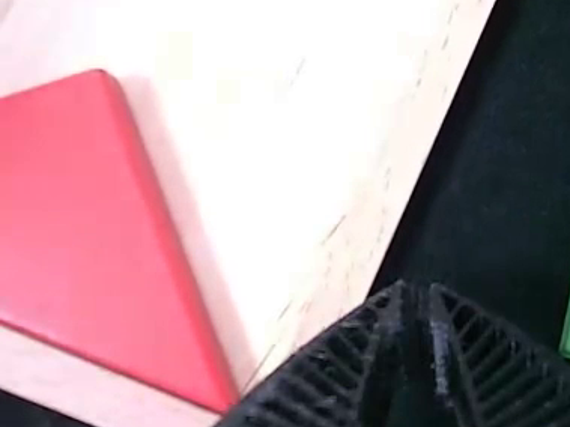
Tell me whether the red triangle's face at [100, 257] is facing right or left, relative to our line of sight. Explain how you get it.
Normal (right, down, forward): (-0.14, -0.07, -0.99)
Result: Left

